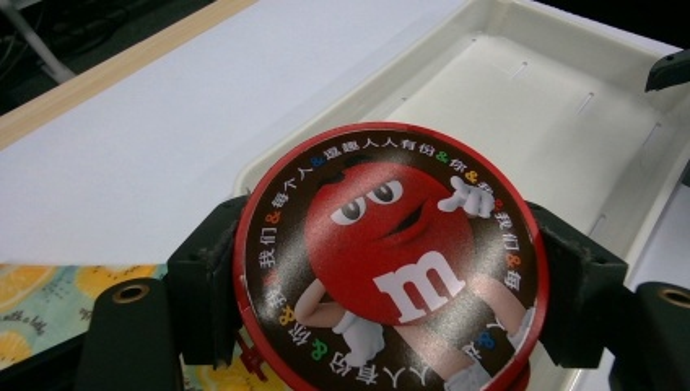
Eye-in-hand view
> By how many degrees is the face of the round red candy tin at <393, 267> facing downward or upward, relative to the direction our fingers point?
42° up.
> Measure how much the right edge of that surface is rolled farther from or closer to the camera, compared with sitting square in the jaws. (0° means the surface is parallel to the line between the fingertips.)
2° farther.
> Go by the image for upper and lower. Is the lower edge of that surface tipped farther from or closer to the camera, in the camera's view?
Closer.
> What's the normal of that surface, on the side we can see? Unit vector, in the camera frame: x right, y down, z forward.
(0.04, -0.42, -0.91)
